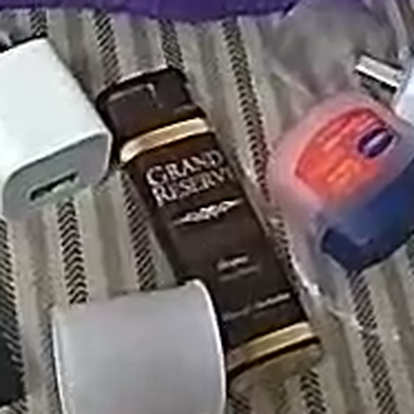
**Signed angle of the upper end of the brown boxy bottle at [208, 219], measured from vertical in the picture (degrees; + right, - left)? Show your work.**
Ends: upper [123, 76]; lower [293, 361]
Result: -31

